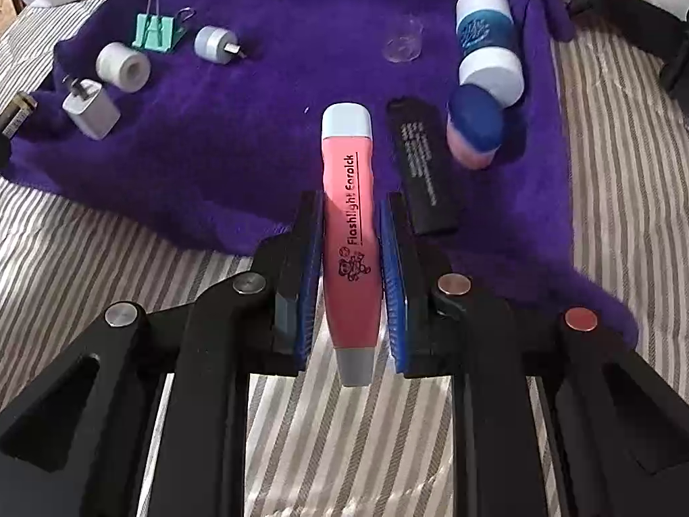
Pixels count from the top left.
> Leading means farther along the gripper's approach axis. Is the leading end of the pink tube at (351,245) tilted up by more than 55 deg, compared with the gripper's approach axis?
no
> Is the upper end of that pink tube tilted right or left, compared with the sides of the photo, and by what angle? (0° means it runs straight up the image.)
2 deg left
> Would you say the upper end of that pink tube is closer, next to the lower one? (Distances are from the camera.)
no
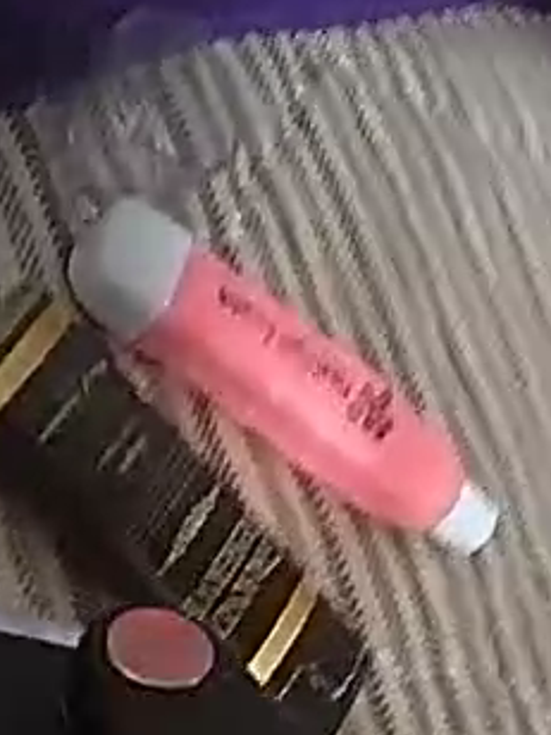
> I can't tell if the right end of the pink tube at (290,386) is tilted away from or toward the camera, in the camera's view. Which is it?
away from the camera
